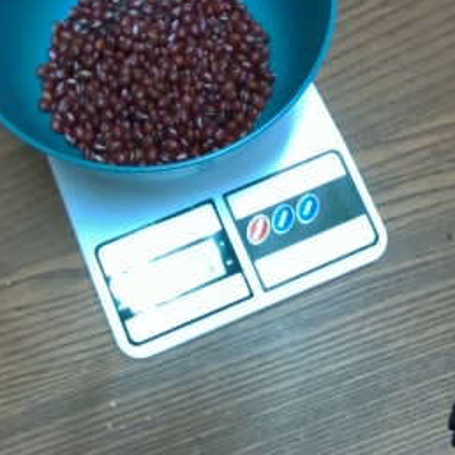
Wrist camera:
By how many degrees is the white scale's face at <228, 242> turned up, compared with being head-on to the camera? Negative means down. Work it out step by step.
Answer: Normal (right, down, forward): x=0.07, y=-0.13, z=-0.99
Result: 6
